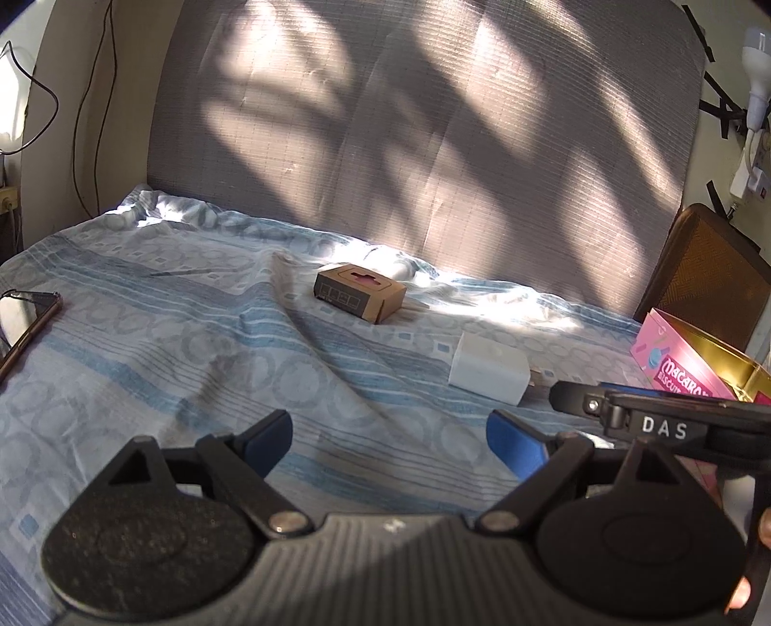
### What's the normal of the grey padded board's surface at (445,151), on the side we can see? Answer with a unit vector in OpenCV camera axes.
[-0.07, 0.44, -0.89]

